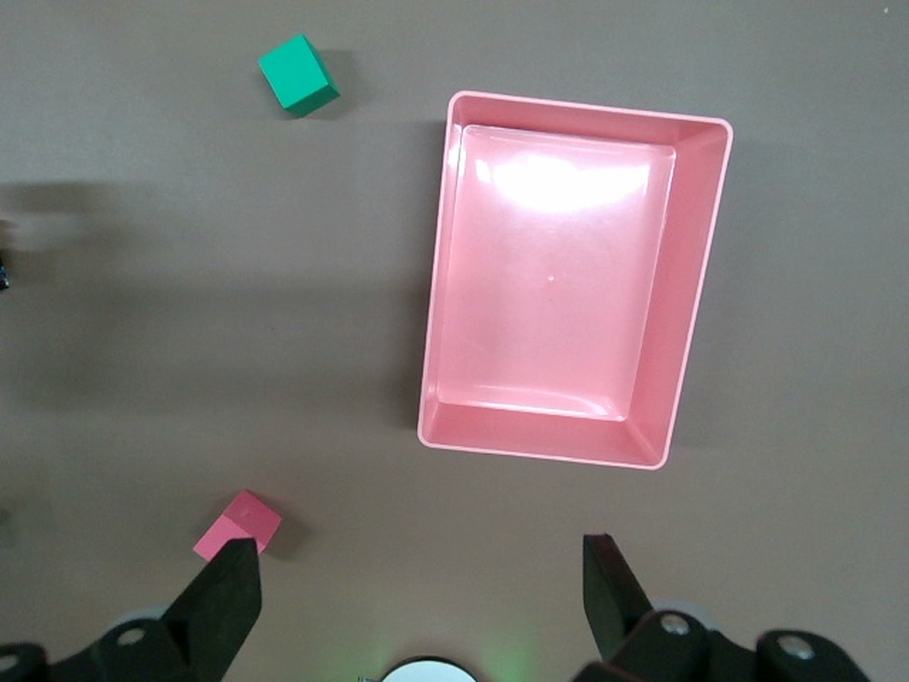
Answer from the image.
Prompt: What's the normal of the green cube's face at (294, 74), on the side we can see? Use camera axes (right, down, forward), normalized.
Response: x=-0.03, y=0.25, z=-0.97

